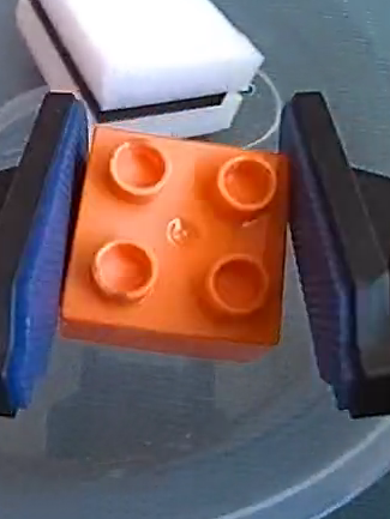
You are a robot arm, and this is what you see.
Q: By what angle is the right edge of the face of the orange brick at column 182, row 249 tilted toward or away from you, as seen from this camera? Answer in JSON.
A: {"direction": "away", "degrees": 7}
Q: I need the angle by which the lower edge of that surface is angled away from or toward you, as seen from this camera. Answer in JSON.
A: {"direction": "toward", "degrees": 7}
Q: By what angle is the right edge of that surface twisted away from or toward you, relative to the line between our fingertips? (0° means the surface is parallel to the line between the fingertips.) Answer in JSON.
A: {"direction": "away", "degrees": 6}
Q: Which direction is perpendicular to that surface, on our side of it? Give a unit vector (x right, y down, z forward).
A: (0.13, -0.12, -0.98)
